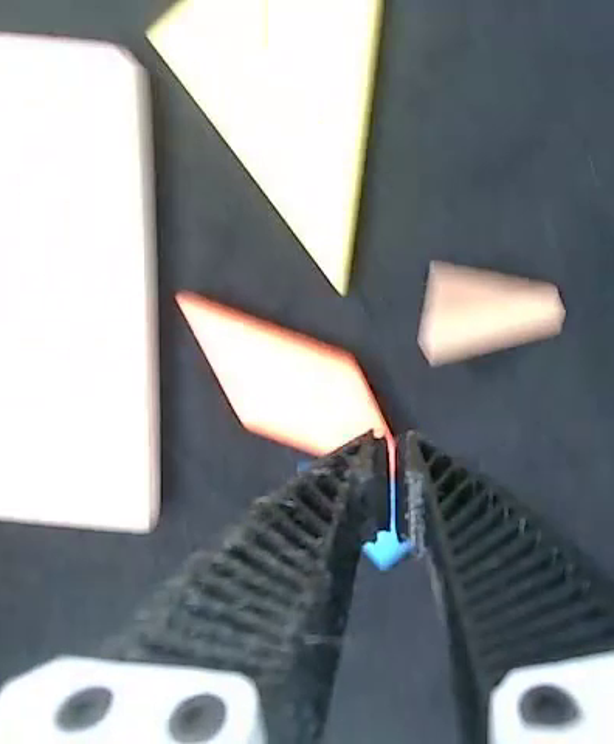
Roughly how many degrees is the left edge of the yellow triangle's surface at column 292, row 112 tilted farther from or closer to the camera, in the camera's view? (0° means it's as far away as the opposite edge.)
10° farther.
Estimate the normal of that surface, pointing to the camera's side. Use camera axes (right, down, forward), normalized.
[-0.15, 0.28, -0.95]
